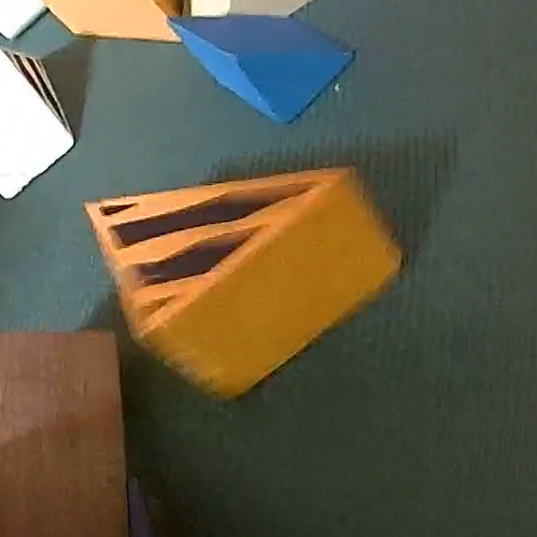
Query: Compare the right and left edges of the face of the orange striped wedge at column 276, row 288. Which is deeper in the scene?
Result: right
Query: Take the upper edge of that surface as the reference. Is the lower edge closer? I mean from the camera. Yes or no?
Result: no
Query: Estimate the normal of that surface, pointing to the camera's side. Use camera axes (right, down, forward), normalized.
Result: x=0.42, y=0.55, z=-0.72
